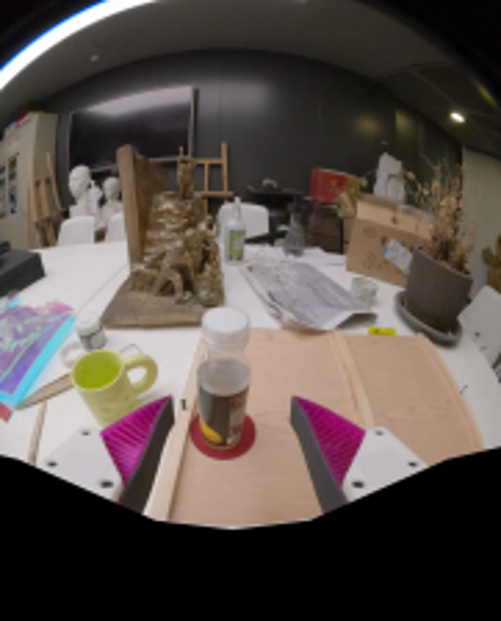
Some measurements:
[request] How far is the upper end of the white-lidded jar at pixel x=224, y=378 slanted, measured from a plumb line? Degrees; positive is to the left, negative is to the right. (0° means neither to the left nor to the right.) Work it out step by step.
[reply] Ends: upper x=229, y=308; lower x=219, y=448
Axis, lower to upper (right, down, forward): (0.10, -0.90, -0.43)
Up: (0.07, -0.85, -0.52)
Result: -2
